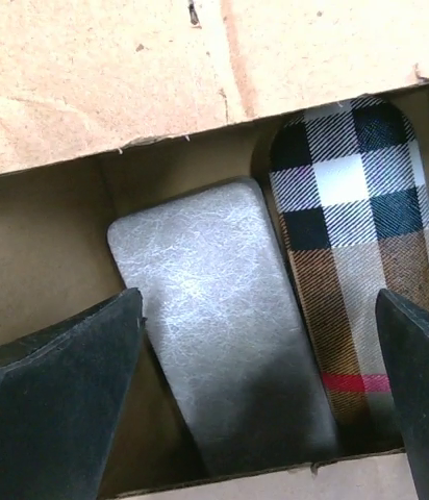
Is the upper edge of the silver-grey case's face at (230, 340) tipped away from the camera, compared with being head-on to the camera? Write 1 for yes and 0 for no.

0

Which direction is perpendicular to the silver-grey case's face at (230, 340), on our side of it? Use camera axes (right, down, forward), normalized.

x=-0.13, y=0.25, z=-0.96

